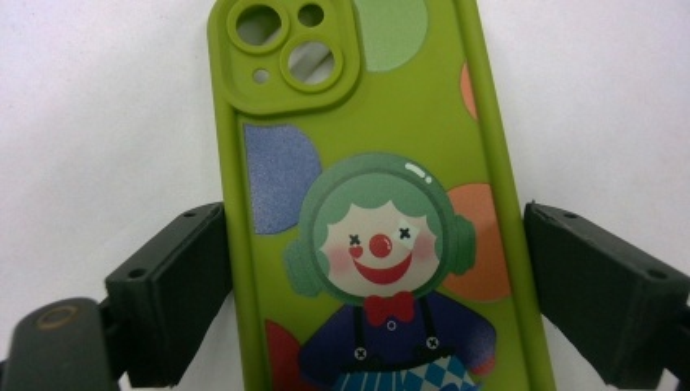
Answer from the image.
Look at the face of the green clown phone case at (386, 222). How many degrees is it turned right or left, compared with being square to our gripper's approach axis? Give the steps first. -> Normal (right, down, forward): (-0.02, -0.13, -0.99)
Fingers: (0.00, -0.30, 0.95)
Result: 1 deg left
